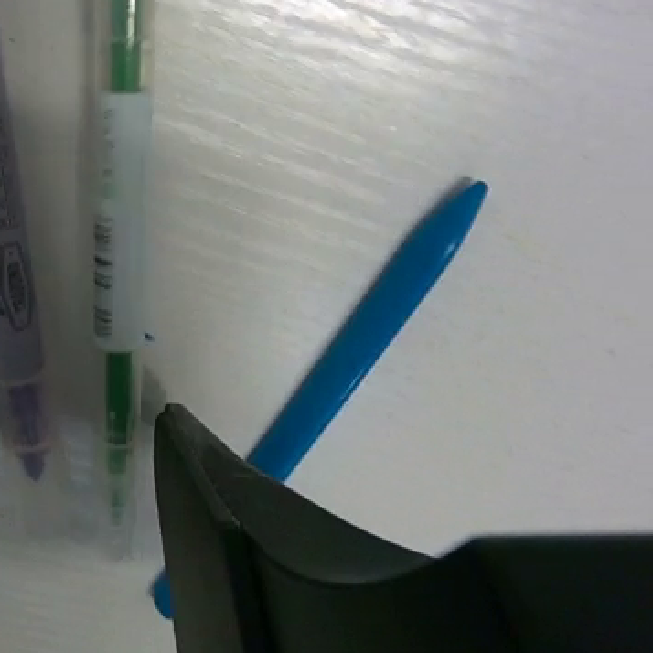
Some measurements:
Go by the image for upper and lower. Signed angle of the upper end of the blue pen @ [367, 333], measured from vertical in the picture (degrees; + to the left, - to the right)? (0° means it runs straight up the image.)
-36
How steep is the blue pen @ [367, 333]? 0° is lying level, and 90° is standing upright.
0°.
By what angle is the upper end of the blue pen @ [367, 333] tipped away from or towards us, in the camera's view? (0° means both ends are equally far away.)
Towards us by 14°.
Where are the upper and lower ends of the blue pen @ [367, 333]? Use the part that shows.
[478, 180] and [264, 474]
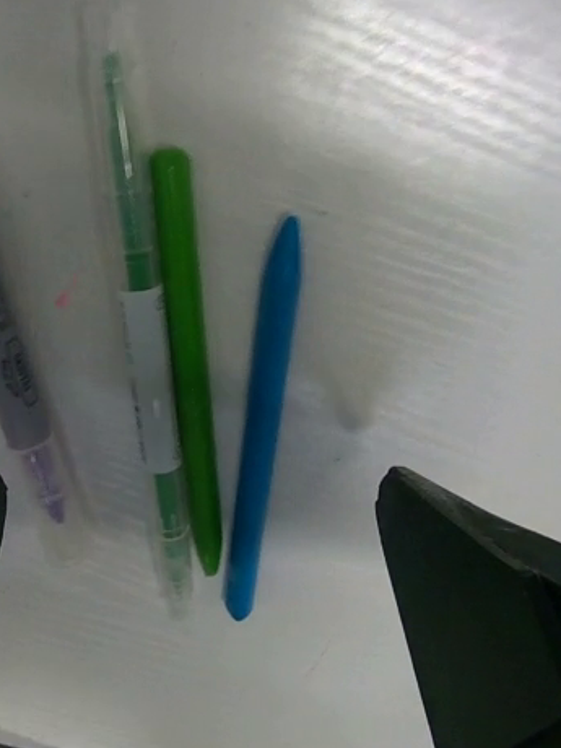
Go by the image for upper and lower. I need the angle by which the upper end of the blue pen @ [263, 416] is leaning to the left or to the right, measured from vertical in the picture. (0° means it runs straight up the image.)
To the right by 7°.
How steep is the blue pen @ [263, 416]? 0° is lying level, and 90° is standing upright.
0°.
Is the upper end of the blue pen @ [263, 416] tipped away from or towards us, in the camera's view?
Towards us.
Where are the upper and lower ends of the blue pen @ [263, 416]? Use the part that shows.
[289, 216] and [237, 620]
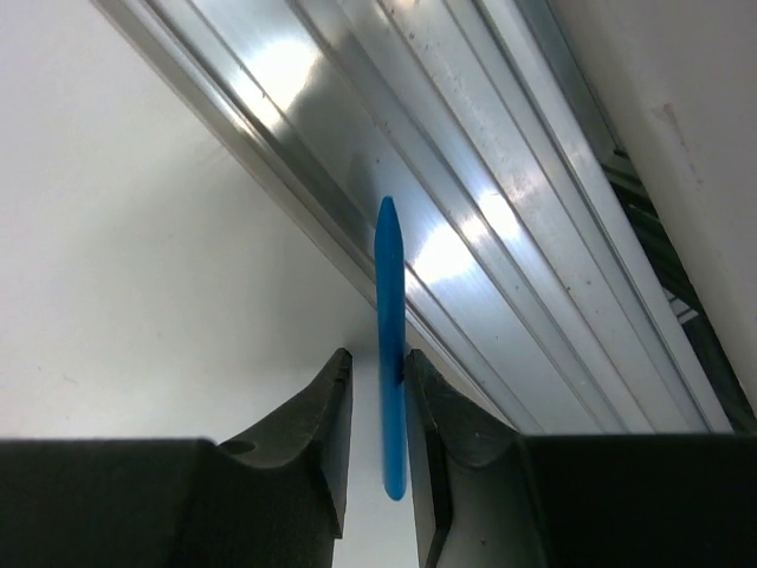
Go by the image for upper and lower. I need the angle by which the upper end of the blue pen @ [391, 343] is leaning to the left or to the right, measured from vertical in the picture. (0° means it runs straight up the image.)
To the left by 1°.
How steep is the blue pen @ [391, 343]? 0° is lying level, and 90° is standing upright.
6°.
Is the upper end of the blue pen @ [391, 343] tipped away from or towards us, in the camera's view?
Towards us.
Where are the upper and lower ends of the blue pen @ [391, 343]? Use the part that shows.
[388, 196] and [395, 500]
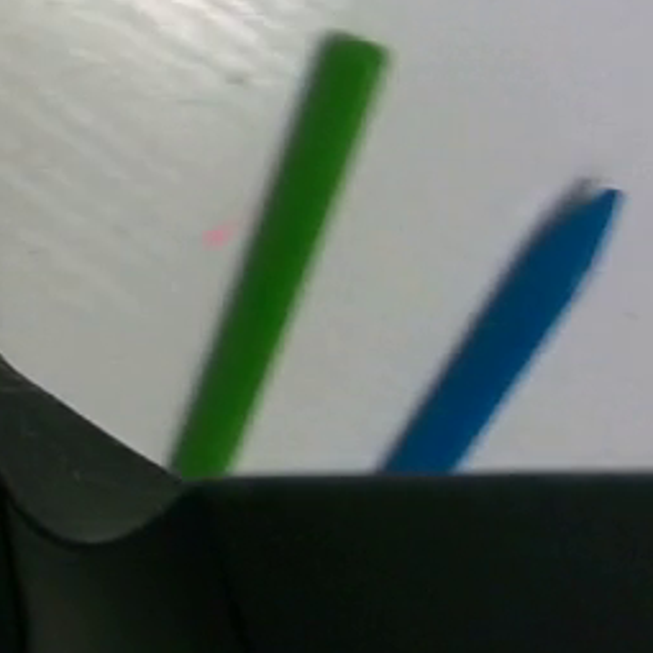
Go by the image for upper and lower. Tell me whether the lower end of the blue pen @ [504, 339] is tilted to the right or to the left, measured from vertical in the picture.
To the left.
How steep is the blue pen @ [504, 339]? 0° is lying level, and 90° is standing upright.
1°.
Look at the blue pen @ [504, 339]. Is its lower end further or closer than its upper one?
Further.
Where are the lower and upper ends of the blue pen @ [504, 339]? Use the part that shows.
[409, 487] and [605, 184]
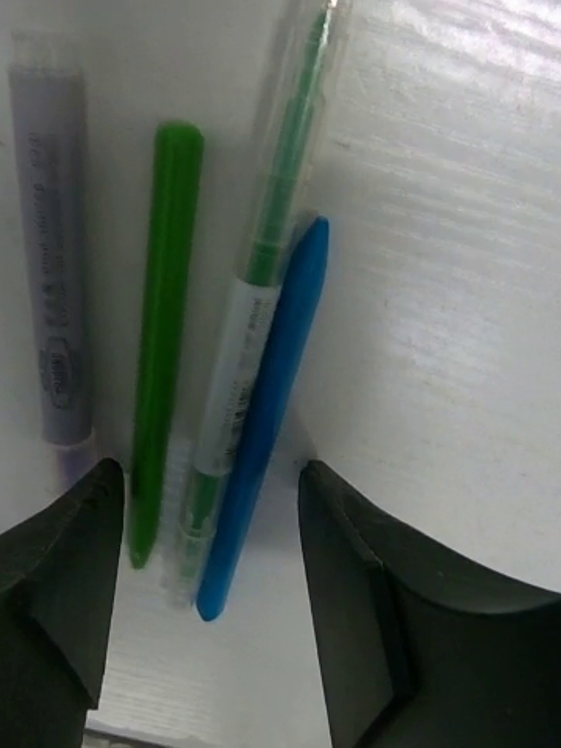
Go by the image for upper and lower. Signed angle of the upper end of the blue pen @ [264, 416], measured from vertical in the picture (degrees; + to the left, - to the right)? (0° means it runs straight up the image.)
-16
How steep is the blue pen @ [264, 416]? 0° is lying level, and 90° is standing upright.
1°.
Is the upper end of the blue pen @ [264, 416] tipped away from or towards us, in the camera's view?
Towards us.
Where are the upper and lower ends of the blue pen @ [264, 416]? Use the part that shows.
[321, 217] and [206, 621]
